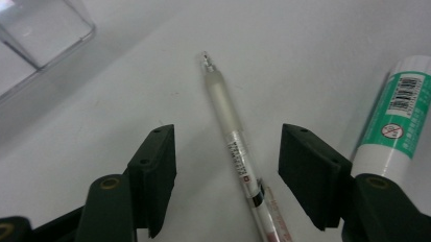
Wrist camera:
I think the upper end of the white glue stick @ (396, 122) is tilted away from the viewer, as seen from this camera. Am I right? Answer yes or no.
yes
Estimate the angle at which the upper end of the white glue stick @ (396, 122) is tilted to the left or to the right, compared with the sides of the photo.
right by 18°
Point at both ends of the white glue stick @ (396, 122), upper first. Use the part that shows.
(419, 55) and (376, 183)
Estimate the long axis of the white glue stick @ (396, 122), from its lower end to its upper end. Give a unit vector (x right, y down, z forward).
x=0.50, y=-0.81, z=0.31
